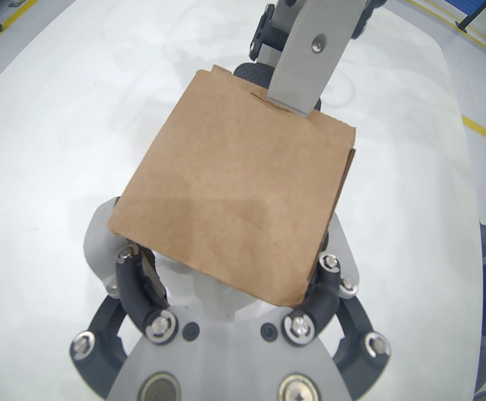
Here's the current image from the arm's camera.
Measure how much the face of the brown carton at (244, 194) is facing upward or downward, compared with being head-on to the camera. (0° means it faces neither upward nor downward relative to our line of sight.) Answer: 15° upward.
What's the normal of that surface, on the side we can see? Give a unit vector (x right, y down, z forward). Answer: (0.16, -0.22, -0.96)
